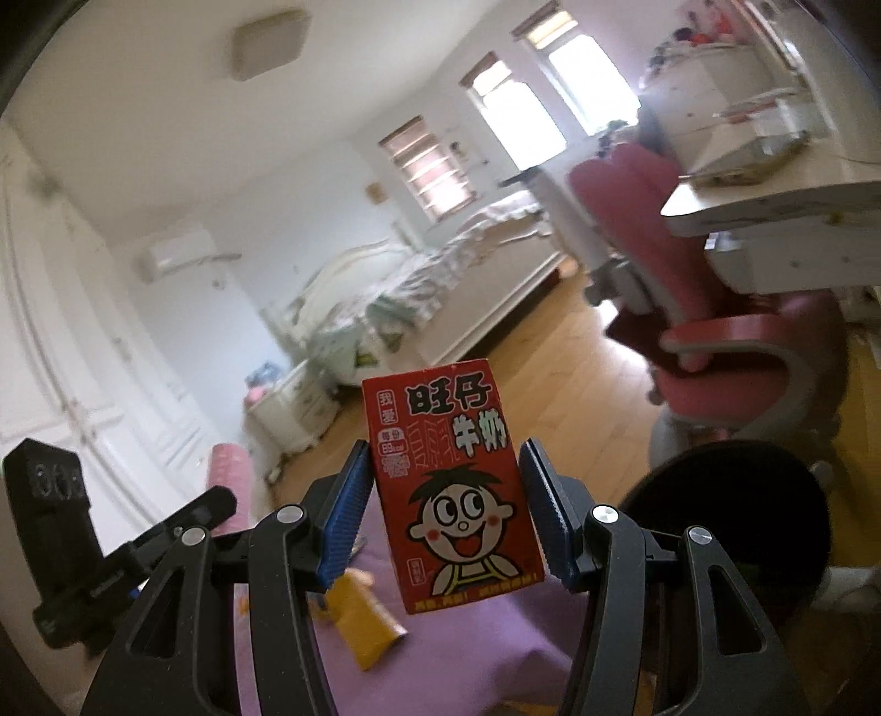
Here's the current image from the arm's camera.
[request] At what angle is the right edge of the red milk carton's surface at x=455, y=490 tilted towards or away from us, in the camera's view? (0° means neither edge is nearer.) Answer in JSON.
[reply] {"direction": "away", "degrees": 4}
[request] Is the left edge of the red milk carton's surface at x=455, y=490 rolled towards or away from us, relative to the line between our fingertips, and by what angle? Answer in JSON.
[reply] {"direction": "towards", "degrees": 2}
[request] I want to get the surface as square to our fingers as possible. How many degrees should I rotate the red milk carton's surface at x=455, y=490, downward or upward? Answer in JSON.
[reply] {"turn": "down", "degrees": 37}
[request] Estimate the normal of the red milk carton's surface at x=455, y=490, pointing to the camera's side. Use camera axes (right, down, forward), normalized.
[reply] (0.03, -0.40, -0.92)
